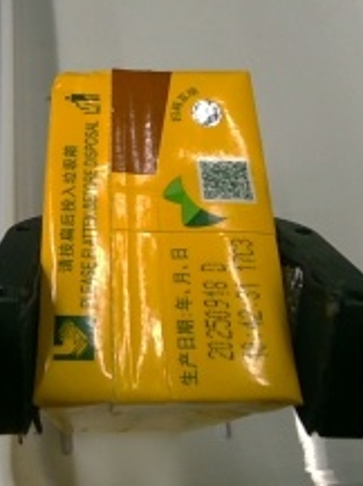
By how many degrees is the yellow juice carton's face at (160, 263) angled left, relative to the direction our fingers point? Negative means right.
1
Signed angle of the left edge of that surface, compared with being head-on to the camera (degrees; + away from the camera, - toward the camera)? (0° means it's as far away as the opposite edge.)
-6
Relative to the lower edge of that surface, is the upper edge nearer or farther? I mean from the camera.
farther
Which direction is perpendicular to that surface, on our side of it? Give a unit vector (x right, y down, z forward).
x=0.13, y=-0.37, z=-0.92
